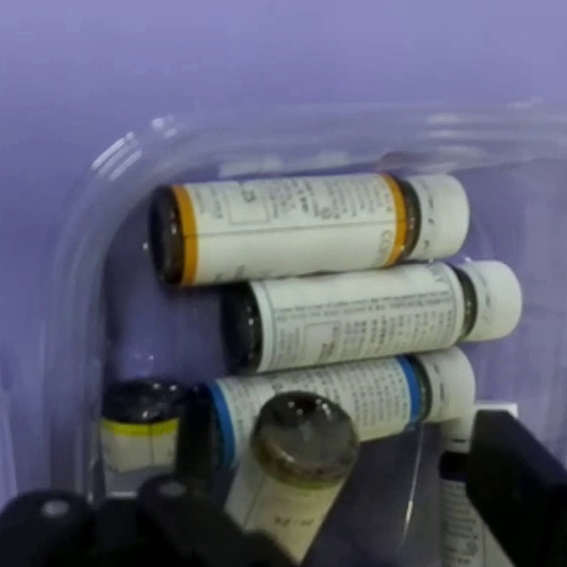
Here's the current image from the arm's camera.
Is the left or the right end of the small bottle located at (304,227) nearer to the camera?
left

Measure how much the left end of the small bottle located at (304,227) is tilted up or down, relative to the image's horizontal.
down by 4 degrees

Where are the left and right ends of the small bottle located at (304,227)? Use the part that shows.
(149,238) and (469,214)

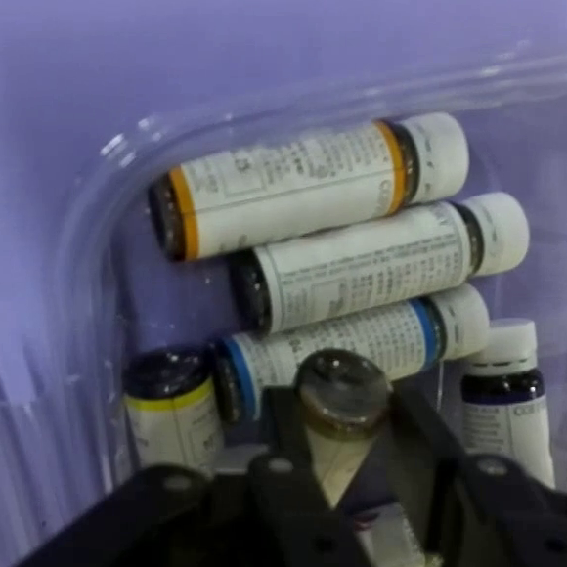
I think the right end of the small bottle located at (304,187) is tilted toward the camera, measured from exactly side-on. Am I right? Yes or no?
no

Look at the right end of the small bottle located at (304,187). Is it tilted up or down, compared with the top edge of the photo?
up

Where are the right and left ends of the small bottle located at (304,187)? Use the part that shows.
(468,149) and (153,223)

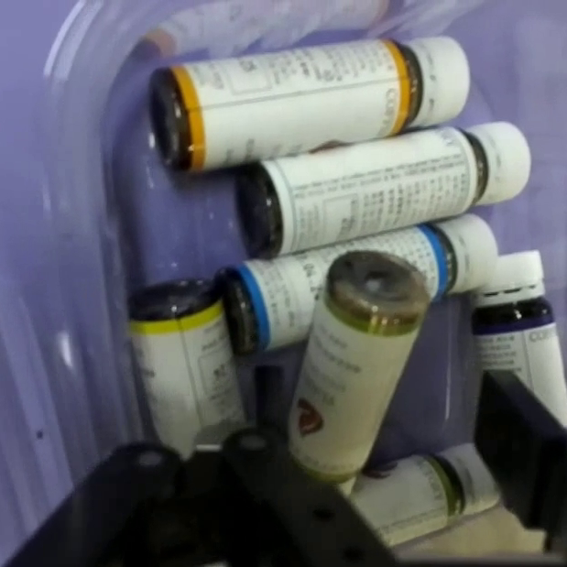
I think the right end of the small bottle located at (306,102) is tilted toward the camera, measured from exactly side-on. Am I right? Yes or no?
no

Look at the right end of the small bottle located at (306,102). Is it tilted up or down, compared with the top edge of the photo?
up

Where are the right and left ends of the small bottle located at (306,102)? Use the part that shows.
(469,76) and (152,126)

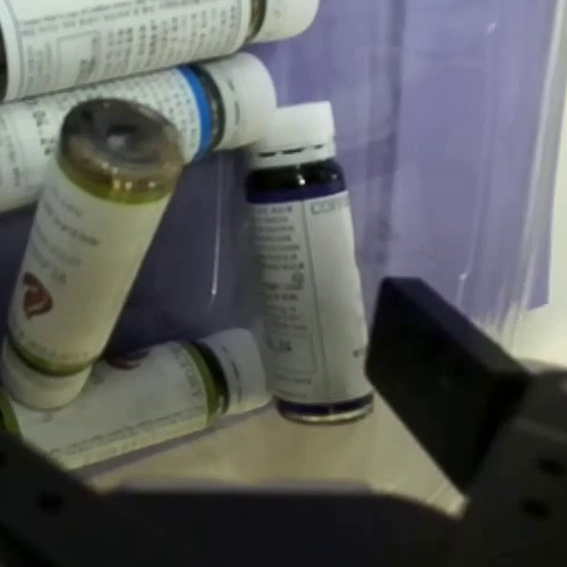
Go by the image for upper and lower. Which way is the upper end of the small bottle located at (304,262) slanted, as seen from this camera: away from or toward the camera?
toward

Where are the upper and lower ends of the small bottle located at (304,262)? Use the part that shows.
(284,107) and (325,422)

